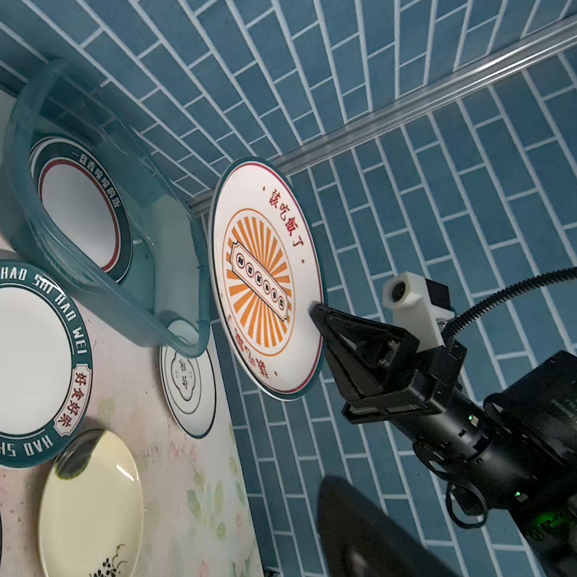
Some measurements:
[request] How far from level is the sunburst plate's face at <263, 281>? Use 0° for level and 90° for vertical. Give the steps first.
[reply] Normal (right, down, forward): x=0.88, y=-0.17, z=-0.44
Up: x=0.94, y=-0.28, z=-0.19
Result: 16 degrees.
